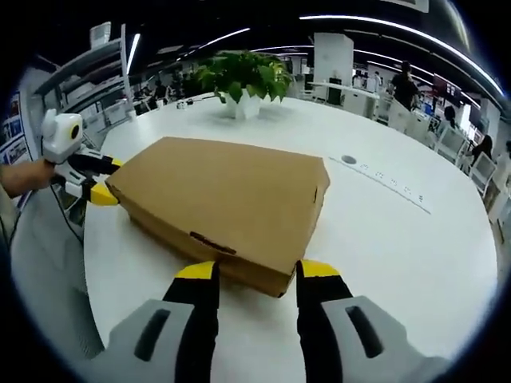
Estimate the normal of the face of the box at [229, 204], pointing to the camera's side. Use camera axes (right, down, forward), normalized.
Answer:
[-0.05, -0.73, -0.68]
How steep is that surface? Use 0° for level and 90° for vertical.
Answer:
1 deg.
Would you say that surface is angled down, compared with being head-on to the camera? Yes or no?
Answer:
No.
